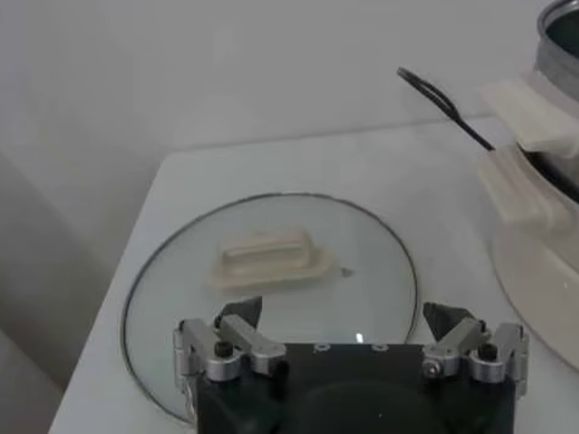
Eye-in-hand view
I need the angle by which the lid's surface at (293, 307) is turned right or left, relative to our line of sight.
8 deg left
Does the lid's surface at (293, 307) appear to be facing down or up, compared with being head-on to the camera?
up
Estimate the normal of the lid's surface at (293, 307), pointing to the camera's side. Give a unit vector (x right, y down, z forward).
x=-0.11, y=-0.74, z=-0.66
